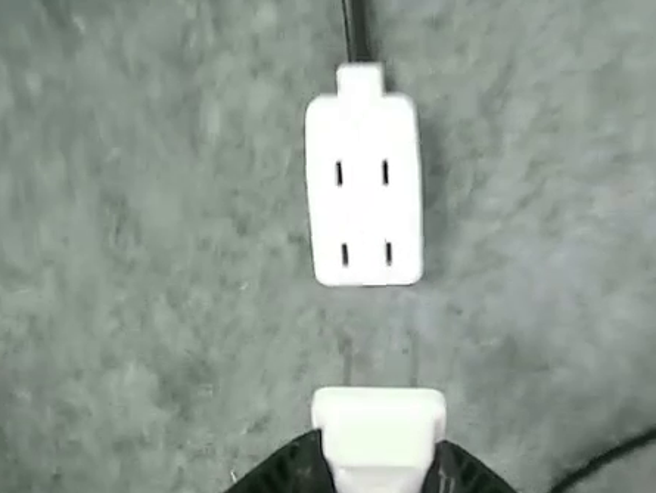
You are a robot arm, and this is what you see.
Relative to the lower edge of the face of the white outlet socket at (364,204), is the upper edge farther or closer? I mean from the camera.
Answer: Closer.
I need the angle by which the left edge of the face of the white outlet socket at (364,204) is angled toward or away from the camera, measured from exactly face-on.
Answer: 4 degrees away from the camera.
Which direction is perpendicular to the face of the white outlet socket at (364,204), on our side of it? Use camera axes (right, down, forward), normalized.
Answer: [-0.13, 0.22, -0.97]
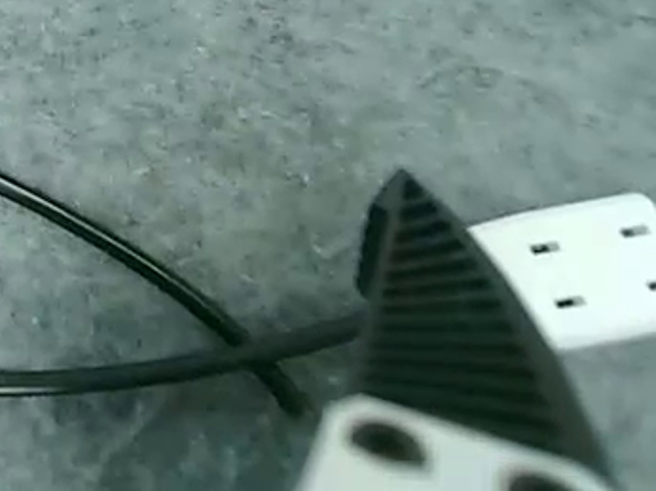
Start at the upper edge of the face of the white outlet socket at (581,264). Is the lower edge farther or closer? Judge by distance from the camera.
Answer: Closer.
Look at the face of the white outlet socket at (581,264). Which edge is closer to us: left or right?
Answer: The left edge.
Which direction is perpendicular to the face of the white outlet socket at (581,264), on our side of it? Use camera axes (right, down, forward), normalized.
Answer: [0.29, -0.32, -0.90]
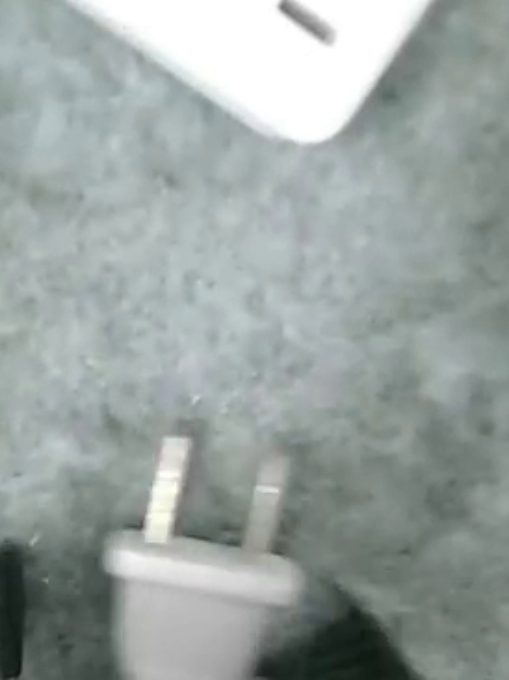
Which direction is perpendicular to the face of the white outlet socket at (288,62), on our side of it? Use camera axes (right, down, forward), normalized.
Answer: [0.20, 0.36, -0.91]
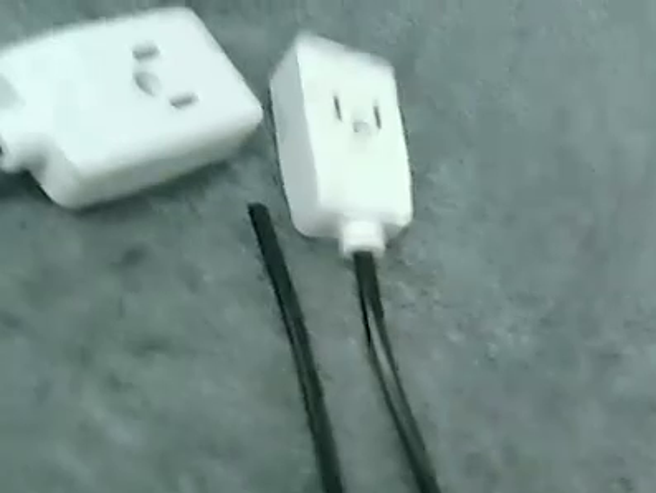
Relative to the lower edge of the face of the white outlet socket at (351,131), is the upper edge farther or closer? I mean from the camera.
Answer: Farther.
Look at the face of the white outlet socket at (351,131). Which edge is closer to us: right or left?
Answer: The left edge.
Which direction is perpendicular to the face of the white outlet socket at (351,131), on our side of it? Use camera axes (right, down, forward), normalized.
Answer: [0.44, -0.41, -0.80]
